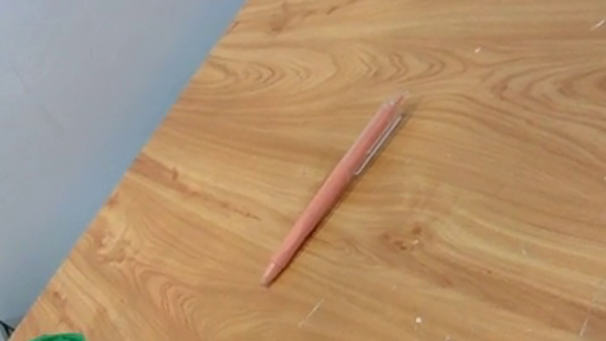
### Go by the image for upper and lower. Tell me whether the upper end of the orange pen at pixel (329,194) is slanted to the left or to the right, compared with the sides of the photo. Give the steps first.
Ends: upper (404,95); lower (261,282)
Result: Right.

